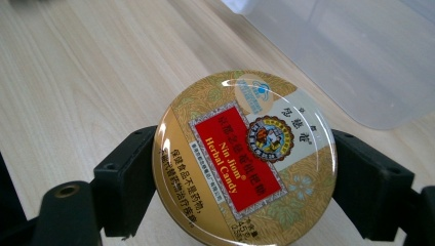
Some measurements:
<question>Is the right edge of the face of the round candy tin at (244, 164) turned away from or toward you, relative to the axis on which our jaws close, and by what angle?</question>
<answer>toward by 2 degrees</answer>
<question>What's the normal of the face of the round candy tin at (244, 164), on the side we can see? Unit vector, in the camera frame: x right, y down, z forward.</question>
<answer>(-0.02, -0.28, -0.96)</answer>
